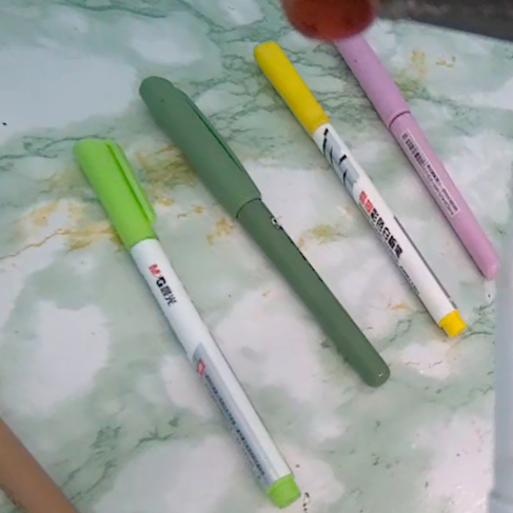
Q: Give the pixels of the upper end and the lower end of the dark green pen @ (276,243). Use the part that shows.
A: (149,76) and (383,383)
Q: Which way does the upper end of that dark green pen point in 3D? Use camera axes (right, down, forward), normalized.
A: (-0.57, -0.74, 0.34)
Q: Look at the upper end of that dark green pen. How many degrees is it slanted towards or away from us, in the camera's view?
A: Away by 21°
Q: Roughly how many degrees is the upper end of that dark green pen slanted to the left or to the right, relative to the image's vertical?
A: Left by 37°
